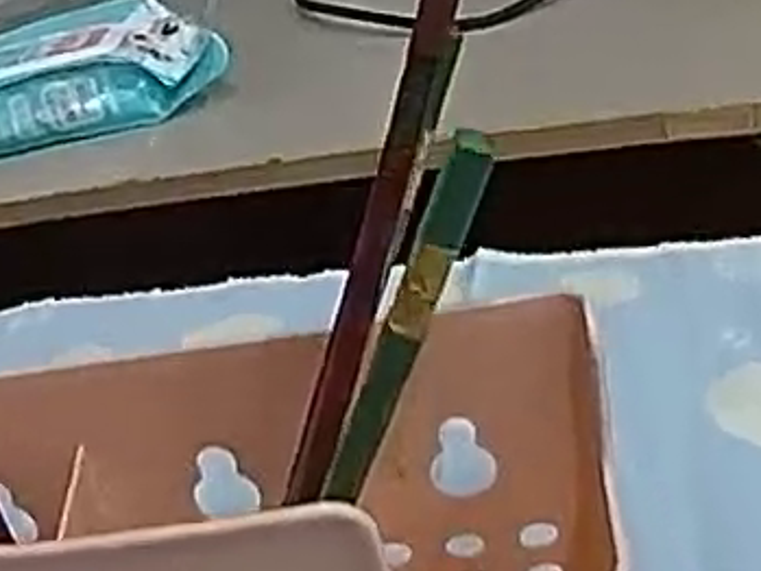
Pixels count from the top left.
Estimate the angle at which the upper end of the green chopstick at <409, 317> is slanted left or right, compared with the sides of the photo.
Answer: right by 21°
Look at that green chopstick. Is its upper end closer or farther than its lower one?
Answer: closer
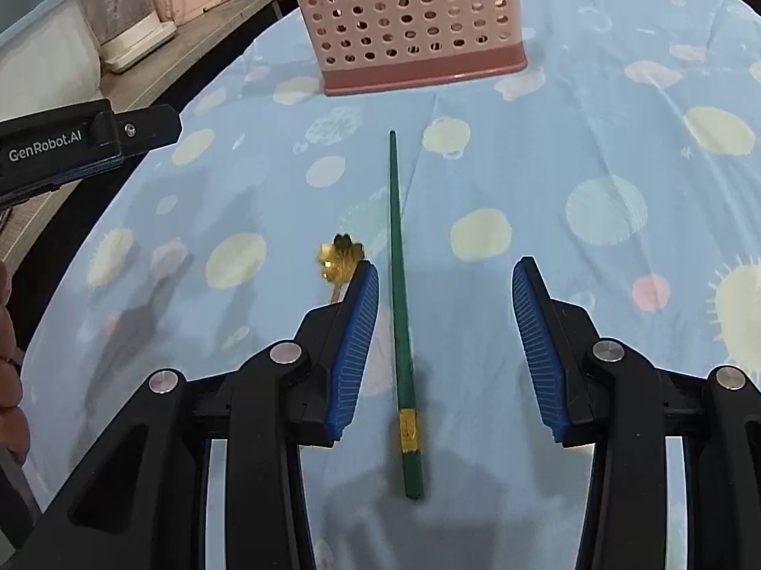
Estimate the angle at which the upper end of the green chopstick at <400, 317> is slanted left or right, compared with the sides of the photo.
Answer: left by 4°
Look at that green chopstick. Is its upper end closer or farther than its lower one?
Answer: farther
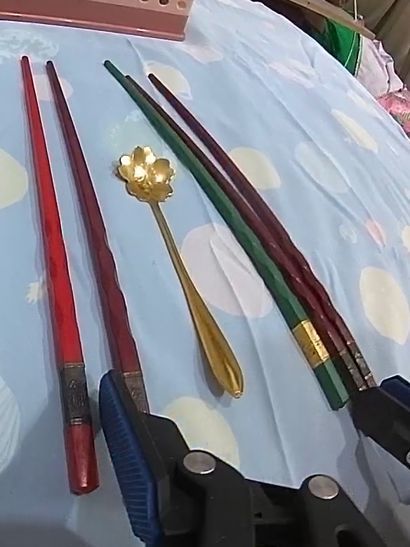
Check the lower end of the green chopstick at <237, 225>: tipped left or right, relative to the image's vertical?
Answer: right
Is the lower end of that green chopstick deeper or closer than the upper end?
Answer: closer
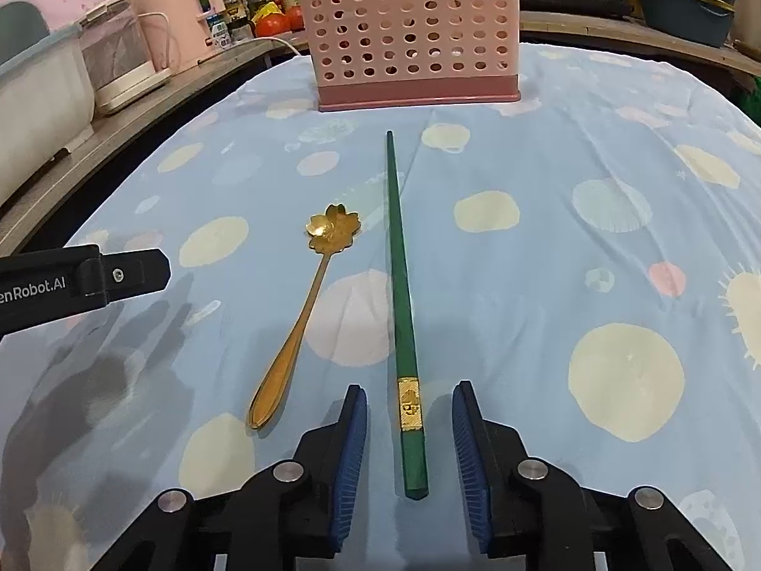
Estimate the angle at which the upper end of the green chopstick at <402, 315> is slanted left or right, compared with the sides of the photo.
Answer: left by 5°
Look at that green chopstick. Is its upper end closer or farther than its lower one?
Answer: farther
